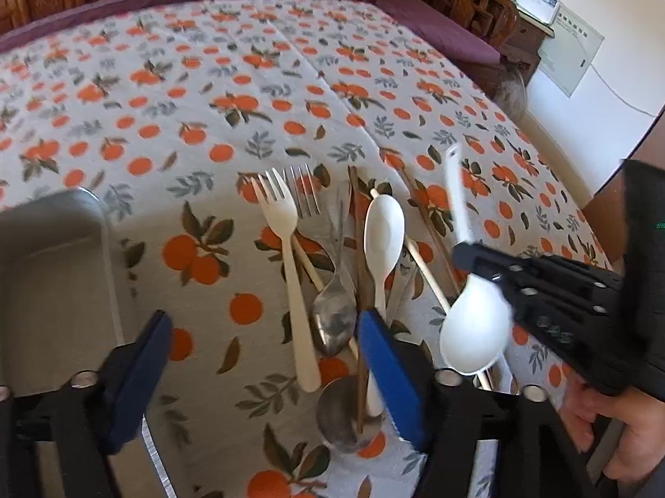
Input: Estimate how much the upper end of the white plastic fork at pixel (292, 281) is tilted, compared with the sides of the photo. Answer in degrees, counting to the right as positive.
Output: -10
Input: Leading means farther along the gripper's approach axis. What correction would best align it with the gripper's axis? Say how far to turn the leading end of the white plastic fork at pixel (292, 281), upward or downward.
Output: turn it 44° downward
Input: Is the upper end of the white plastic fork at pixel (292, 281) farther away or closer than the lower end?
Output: farther away
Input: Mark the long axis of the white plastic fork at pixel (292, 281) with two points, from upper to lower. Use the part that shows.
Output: (271, 169) and (312, 392)
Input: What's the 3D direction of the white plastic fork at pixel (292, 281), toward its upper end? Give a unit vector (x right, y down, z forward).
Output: x=-0.23, y=-0.88, z=0.42
